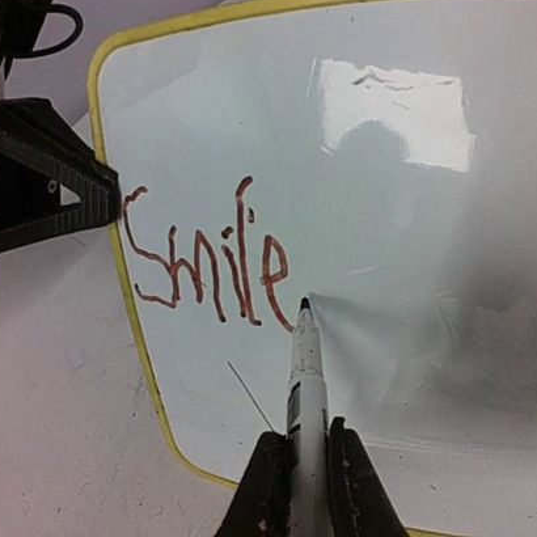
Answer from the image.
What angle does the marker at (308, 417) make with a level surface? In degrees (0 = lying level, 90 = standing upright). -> 34°.
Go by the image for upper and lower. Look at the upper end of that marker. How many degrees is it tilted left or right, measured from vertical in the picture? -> 0°.
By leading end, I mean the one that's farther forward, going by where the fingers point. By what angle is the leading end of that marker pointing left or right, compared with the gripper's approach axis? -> 0°.
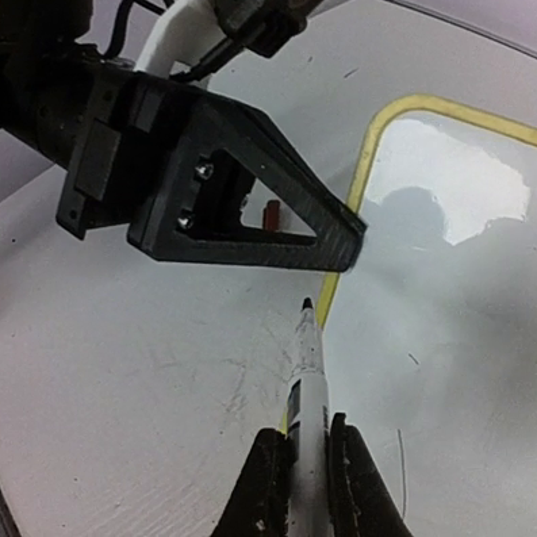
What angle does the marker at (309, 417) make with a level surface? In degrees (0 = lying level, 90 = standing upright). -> 26°.
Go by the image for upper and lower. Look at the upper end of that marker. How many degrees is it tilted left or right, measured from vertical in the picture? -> 0°.
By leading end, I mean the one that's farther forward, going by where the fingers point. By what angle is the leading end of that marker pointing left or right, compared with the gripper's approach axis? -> Right by 1°.
